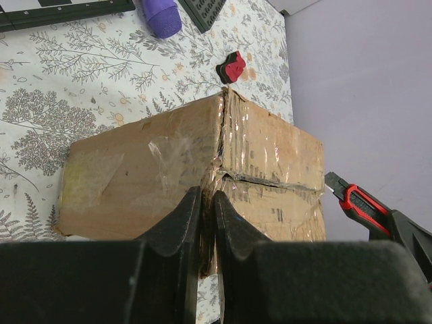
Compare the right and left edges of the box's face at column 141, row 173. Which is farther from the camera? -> the left edge
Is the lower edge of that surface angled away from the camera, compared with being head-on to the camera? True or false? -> false
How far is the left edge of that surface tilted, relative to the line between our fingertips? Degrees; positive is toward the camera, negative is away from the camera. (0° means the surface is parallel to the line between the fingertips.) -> -41
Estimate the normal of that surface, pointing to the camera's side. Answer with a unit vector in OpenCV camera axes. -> (-0.64, -0.20, -0.74)
